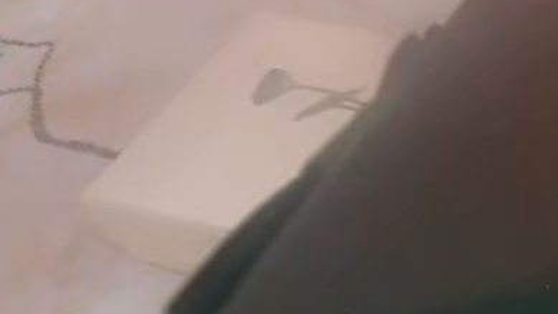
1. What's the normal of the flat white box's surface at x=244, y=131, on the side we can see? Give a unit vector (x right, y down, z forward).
(-0.38, -0.67, -0.63)
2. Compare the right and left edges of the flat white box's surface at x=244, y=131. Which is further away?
left
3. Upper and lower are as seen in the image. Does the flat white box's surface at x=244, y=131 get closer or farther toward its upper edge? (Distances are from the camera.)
farther
